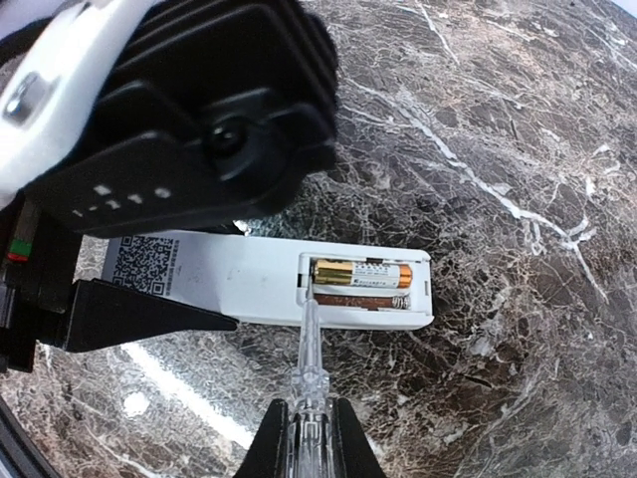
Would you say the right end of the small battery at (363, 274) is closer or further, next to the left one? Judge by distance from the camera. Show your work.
Ends: right (412, 277); left (313, 271)
Axis, left to right (right, down, forward): (0.99, 0.07, 0.10)
Result: Further
